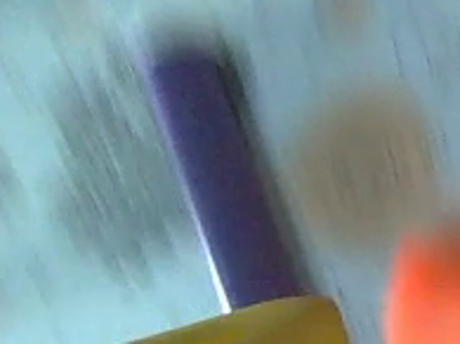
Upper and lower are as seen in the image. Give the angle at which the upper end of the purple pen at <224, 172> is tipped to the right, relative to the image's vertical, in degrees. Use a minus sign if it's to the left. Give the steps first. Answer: Ends: upper <178, 36>; lower <270, 309>
Result: -19
